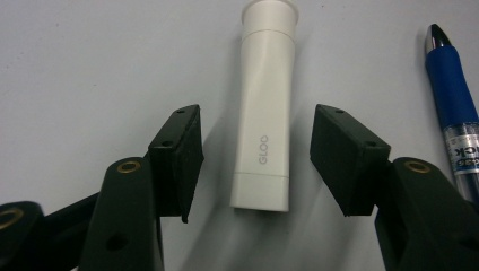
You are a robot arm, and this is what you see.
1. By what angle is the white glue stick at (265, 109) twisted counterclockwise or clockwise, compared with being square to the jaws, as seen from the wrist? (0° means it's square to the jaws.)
6 degrees clockwise
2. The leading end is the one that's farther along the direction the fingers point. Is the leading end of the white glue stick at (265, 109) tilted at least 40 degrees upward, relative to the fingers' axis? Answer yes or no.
Yes
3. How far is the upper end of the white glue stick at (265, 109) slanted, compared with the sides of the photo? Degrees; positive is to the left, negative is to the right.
-3
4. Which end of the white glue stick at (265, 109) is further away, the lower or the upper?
The upper end
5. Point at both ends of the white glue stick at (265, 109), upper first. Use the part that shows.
(271, 0) and (259, 209)
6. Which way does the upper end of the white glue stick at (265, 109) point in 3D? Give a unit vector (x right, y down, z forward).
[0.09, -0.95, 0.29]
